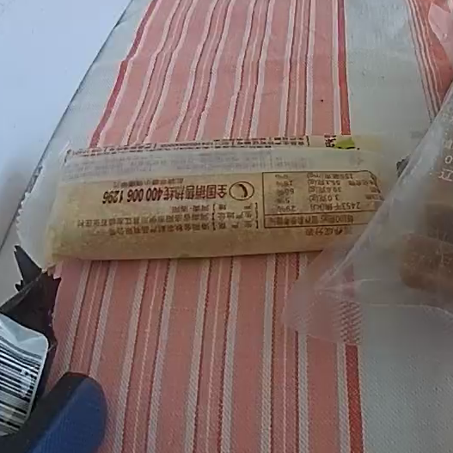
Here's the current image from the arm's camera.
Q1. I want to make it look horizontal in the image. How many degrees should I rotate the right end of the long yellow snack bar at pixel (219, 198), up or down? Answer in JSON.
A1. {"turn": "down", "degrees": 4}

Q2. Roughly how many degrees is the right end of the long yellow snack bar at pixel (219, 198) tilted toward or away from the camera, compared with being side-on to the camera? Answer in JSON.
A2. {"direction": "toward", "degrees": 3}

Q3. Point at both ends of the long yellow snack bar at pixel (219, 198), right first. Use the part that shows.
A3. (398, 185) and (41, 213)

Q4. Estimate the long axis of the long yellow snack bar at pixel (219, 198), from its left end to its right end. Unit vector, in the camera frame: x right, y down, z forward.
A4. [1.00, -0.08, -0.04]

